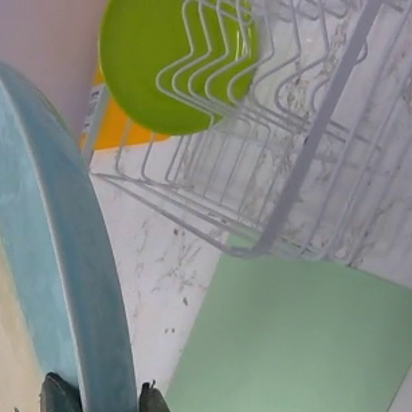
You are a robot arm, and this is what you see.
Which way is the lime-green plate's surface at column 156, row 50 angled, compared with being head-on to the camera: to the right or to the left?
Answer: Right.
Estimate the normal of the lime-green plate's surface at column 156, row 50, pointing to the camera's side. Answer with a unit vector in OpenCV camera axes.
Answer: x=0.27, y=0.18, z=-0.95
